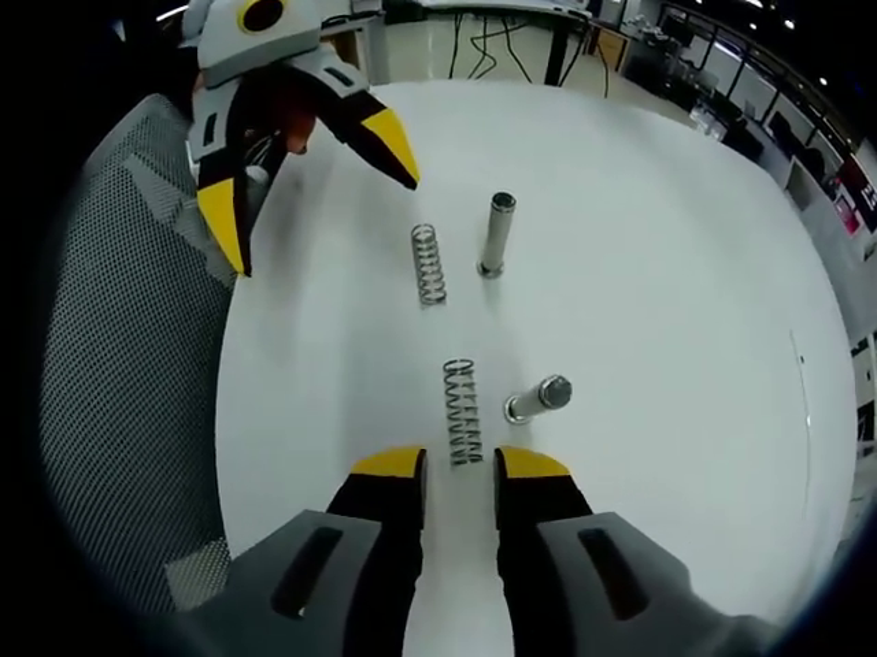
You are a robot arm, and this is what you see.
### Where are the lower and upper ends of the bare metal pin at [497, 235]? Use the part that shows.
[488, 278] and [505, 192]

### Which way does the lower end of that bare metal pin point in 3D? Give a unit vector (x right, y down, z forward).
x=0.04, y=0.38, z=0.92

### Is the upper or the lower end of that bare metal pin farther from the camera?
Lower

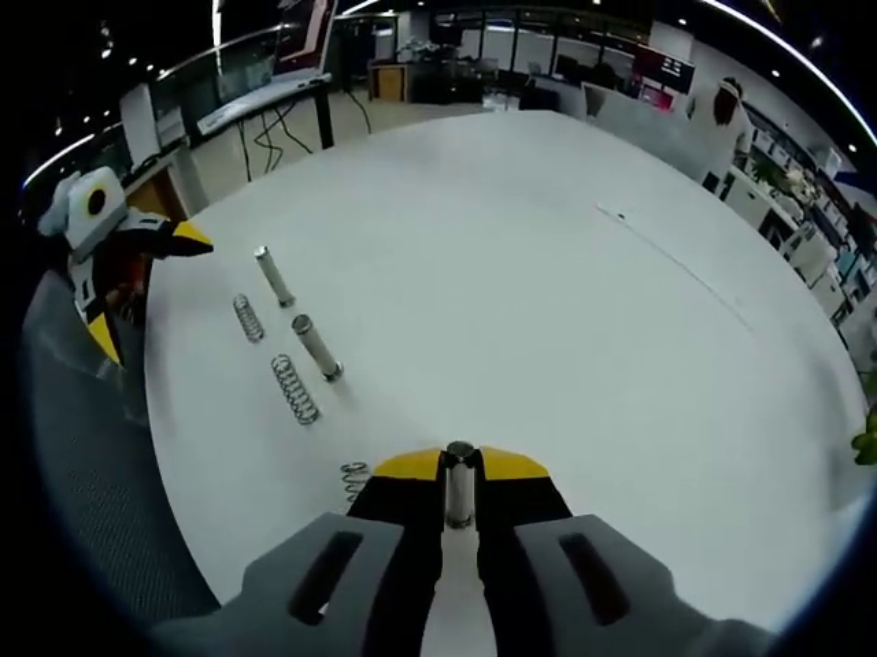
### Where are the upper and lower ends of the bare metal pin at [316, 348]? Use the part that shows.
[296, 316] and [337, 378]

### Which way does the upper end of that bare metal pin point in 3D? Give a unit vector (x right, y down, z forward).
x=-0.02, y=-0.57, z=-0.82

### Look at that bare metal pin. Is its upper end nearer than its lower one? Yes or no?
Yes

